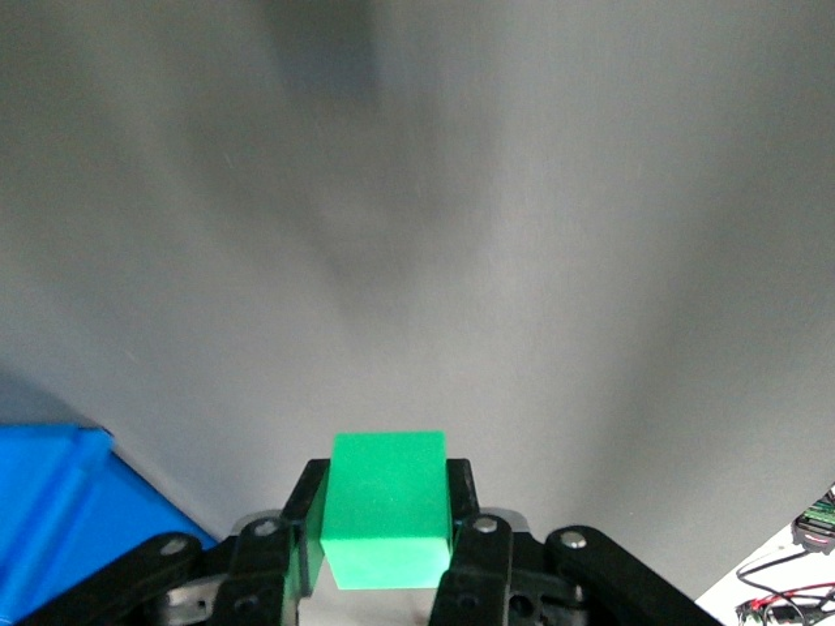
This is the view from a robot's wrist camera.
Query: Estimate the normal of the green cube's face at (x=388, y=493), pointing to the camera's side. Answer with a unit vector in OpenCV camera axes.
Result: x=-0.05, y=-0.79, z=-0.61
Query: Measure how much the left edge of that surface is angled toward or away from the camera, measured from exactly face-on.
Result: away from the camera by 6°
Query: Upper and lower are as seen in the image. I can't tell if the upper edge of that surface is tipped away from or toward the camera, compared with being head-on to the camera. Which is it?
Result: away from the camera
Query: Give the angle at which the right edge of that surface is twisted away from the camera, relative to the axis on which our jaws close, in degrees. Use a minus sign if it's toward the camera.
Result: -1
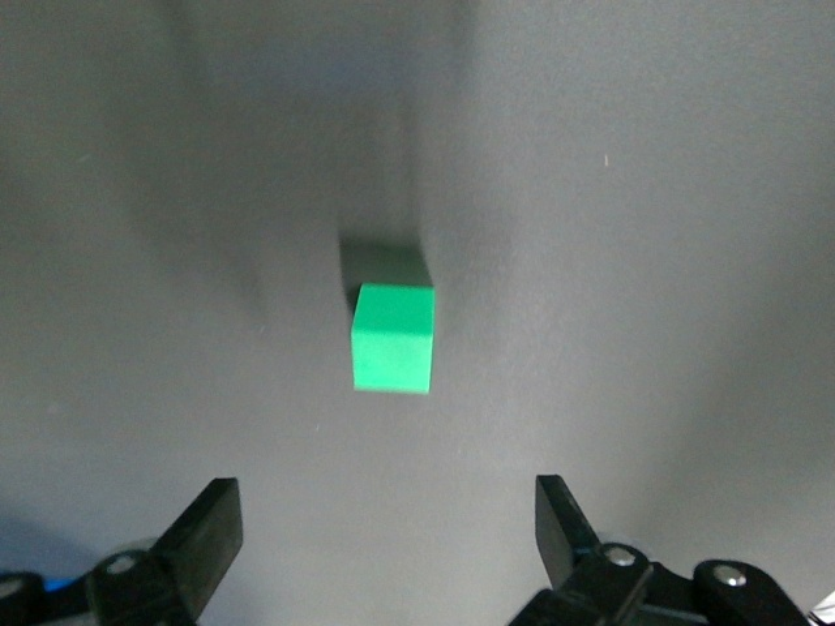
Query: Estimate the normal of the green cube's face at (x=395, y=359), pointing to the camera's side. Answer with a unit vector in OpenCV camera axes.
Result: x=-0.08, y=0.59, z=-0.80
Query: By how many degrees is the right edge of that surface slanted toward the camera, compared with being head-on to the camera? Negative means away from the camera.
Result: 8
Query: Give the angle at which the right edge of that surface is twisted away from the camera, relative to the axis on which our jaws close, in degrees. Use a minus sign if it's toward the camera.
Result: -4
